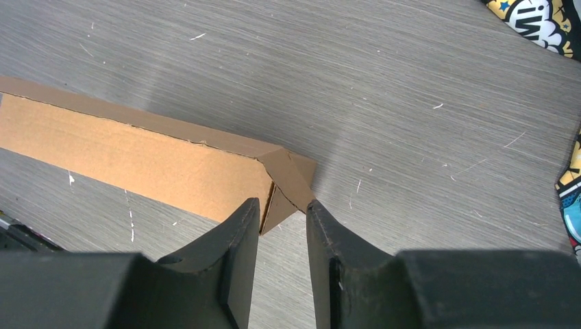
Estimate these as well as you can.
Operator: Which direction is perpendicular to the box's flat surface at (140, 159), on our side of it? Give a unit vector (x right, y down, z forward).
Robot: x=-0.20, y=0.00, z=-0.98
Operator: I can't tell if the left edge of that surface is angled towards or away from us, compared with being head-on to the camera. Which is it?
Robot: away from us
